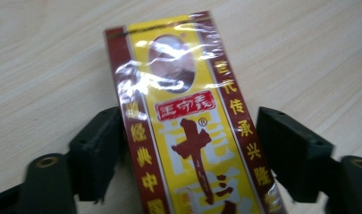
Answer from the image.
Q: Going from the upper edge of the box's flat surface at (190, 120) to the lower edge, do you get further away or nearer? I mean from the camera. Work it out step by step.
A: Normal (right, down, forward): [0.09, -0.26, -0.96]
Result: Nearer.
